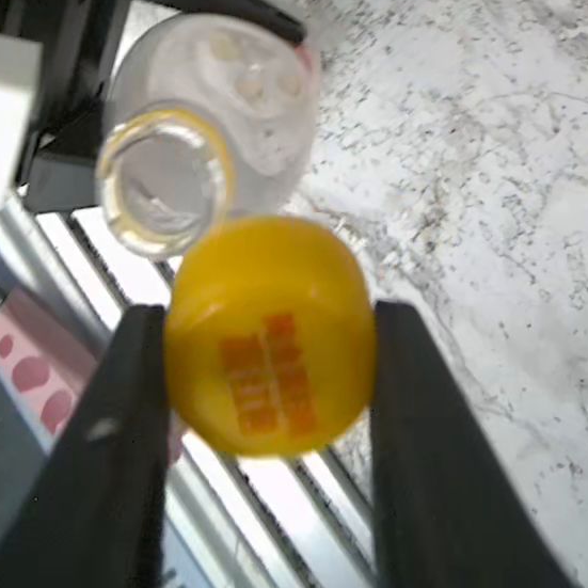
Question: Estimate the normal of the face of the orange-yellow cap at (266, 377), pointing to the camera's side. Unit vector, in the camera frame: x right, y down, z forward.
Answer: [0.02, 0.58, -0.82]

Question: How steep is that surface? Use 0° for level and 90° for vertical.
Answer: 18°

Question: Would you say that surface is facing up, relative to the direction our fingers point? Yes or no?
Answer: yes

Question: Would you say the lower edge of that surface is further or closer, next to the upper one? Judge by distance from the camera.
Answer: further

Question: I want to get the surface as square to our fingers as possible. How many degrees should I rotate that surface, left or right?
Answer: turn it 1° left

